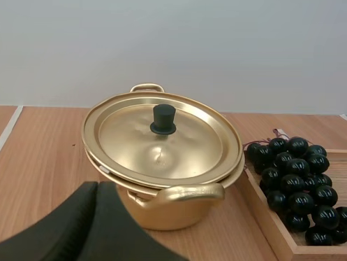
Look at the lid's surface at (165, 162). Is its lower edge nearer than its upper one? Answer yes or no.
Yes

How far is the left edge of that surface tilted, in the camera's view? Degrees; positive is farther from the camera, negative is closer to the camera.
-11

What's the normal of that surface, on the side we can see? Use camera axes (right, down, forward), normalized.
x=0.14, y=-0.81, z=-0.57

